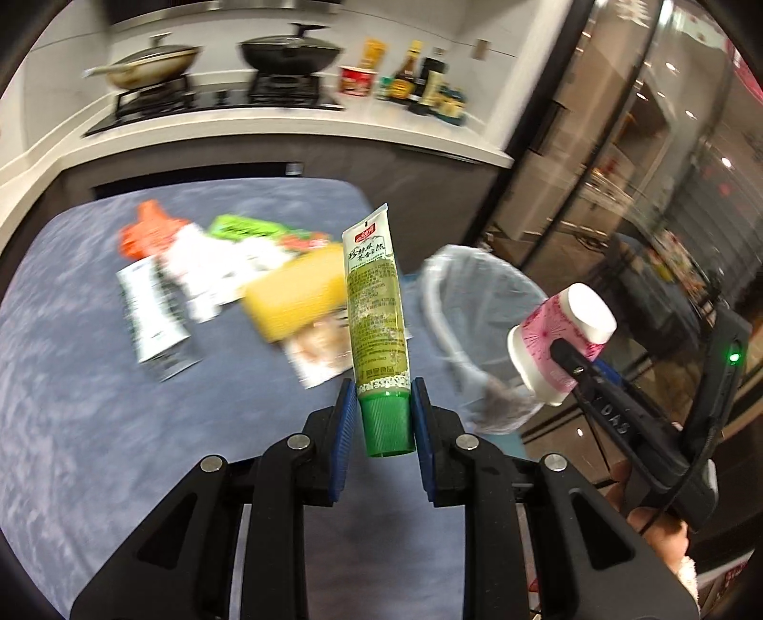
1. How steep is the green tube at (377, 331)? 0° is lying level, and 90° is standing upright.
11 degrees
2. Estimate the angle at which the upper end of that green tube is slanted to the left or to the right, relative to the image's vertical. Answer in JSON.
{"direction": "left", "degrees": 7}
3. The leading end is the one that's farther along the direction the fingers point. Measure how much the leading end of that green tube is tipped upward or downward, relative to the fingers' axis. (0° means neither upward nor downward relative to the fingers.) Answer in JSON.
{"direction": "up", "degrees": 48}
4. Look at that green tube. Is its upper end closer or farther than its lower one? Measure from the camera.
farther
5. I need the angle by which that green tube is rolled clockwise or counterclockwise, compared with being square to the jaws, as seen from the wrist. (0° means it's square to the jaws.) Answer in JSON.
{"direction": "CCW", "degrees": 9}
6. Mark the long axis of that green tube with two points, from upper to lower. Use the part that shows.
(362, 206) and (393, 456)
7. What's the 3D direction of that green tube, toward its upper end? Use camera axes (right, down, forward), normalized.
x=-0.12, y=-0.89, z=0.44
